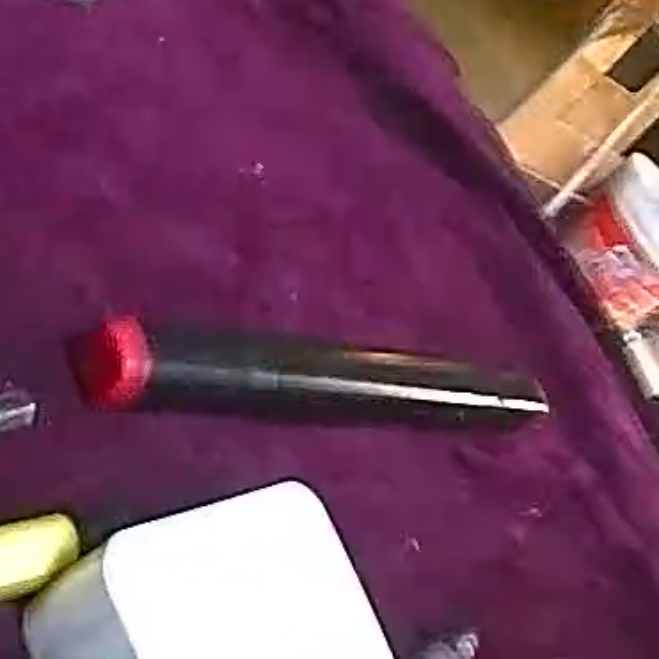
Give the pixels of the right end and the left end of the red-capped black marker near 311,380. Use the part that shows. 548,403 and 71,361
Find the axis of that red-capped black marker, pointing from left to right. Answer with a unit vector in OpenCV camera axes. [0.65, 0.08, 0.76]
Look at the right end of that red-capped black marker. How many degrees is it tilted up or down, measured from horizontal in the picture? 5° down
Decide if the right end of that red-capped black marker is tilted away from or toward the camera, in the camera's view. Away from the camera
